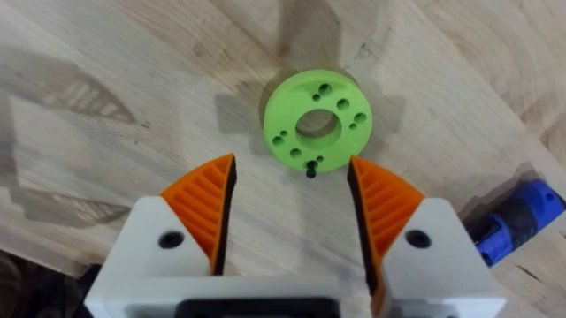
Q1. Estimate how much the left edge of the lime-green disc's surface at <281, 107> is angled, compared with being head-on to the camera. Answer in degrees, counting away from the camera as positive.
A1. -1

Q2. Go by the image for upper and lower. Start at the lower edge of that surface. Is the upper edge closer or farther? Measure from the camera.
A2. closer

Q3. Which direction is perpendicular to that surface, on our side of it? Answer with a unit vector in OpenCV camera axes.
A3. (0.02, 0.56, -0.83)

